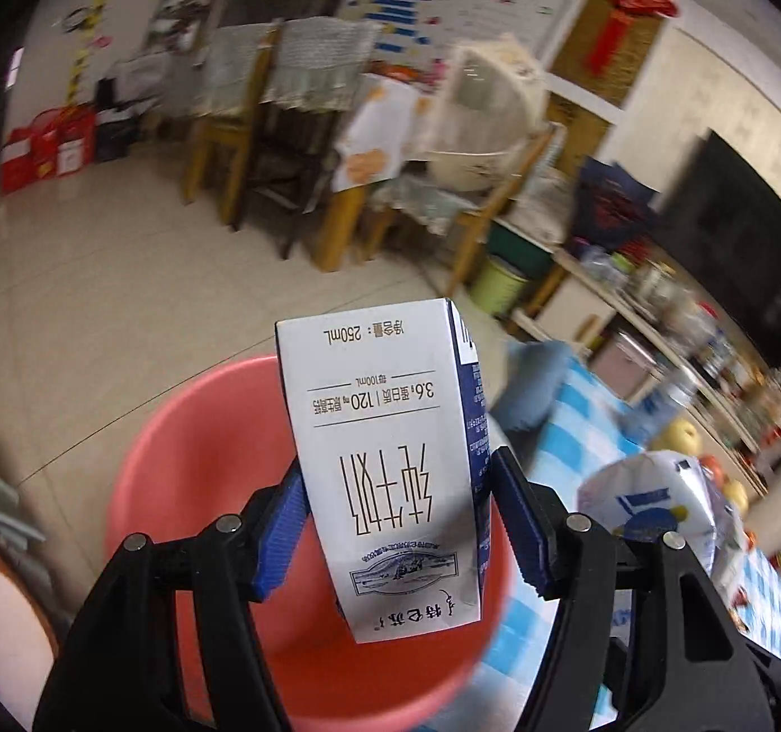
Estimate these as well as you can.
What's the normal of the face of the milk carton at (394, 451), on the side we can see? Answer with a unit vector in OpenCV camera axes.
[0.11, 0.02, -0.99]
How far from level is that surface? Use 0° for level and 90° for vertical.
49°
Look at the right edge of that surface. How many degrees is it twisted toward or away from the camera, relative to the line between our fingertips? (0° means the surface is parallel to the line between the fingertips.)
Away by 8°
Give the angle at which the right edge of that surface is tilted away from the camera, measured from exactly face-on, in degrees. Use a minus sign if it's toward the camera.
7
